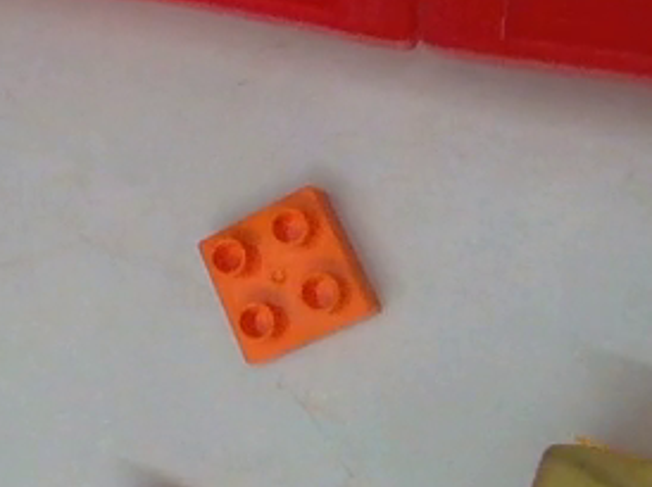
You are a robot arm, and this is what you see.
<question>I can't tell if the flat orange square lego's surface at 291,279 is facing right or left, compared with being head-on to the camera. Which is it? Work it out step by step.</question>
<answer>Normal (right, down, forward): x=-0.28, y=-0.07, z=-0.96
Result: left</answer>
